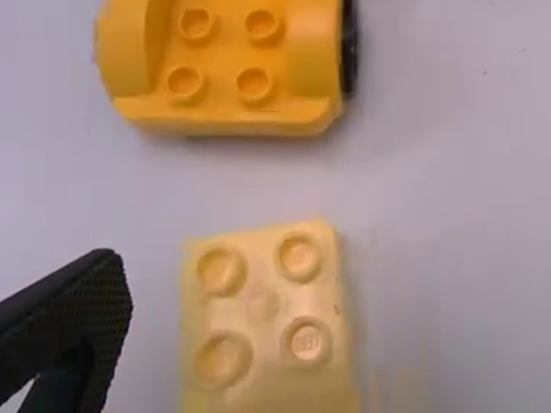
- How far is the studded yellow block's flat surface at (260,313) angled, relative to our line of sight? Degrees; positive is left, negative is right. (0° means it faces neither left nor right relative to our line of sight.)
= 10
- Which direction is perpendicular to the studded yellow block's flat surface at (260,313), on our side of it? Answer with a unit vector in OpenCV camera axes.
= (-0.16, -0.19, -0.97)
